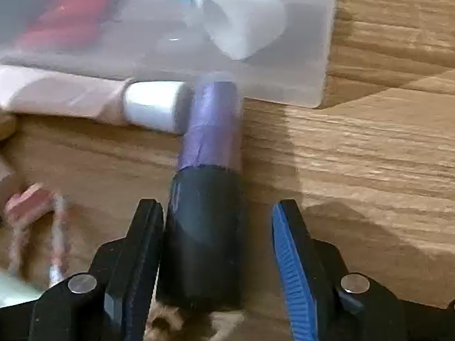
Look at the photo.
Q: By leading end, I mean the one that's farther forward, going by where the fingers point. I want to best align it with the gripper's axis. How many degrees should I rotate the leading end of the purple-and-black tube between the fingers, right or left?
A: Turn it 5° left
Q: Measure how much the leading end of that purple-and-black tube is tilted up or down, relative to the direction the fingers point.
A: 37° up
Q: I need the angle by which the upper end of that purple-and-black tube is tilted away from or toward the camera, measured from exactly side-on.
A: 29° away
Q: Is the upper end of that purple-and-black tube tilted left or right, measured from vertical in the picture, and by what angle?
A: 5° right
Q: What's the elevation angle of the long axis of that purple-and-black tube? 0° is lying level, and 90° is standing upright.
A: 3°
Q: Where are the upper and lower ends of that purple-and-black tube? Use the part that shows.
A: (218, 80) and (197, 311)
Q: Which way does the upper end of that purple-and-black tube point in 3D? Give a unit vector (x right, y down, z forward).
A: (0.05, -0.86, 0.51)
